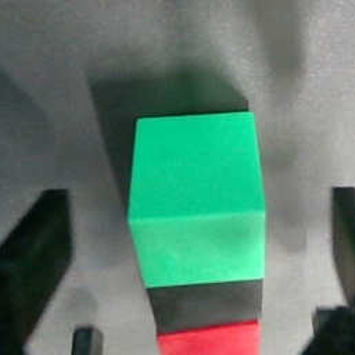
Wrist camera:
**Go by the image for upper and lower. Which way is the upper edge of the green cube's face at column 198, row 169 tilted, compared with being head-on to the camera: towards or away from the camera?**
away

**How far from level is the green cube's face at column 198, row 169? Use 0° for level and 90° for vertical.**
87 degrees

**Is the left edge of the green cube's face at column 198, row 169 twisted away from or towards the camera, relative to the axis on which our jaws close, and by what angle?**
1 degree towards

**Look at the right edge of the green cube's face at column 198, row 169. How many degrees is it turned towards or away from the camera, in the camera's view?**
3 degrees towards

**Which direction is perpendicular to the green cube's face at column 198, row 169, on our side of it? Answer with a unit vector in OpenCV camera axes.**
(-0.06, -0.63, -0.77)

